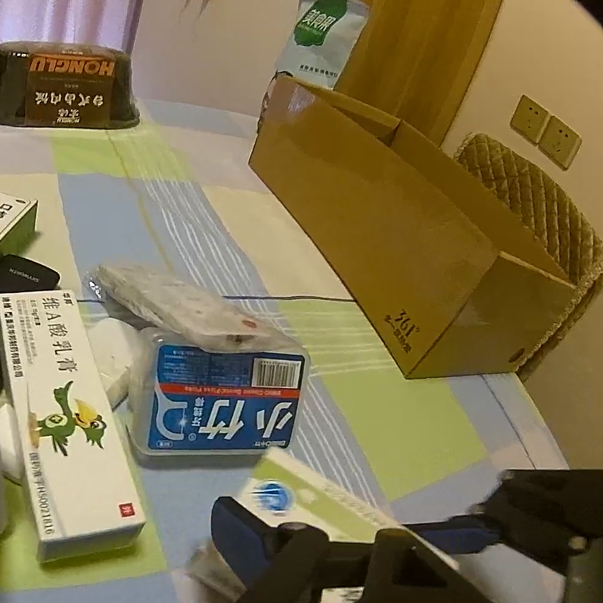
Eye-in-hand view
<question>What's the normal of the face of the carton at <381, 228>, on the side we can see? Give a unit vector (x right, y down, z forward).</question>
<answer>x=-0.80, y=-0.01, z=-0.60</answer>
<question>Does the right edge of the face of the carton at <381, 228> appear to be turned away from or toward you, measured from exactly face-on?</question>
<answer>toward me</answer>
